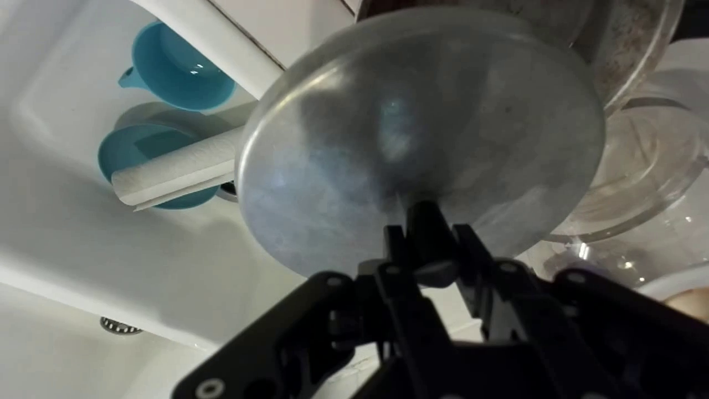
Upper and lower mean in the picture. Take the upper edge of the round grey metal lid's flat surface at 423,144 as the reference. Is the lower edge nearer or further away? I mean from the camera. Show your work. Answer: Normal (right, down, forward): (0.06, 0.72, -0.70)
Result: Further away.
